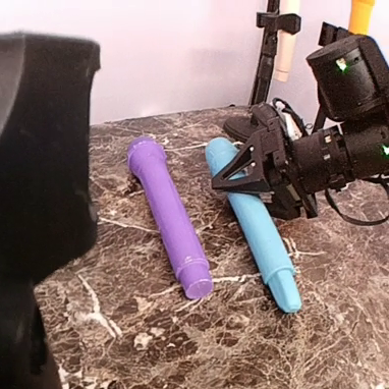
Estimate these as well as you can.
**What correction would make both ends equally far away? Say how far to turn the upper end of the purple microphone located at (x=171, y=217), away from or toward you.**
Turn it 48 degrees toward me

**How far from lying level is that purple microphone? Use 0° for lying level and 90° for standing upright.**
4 degrees

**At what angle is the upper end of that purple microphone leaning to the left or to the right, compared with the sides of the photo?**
21 degrees left

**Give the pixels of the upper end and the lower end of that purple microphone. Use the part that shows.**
(x=139, y=137) and (x=199, y=298)

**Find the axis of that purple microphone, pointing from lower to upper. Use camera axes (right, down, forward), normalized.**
x=-0.30, y=-0.61, z=0.73

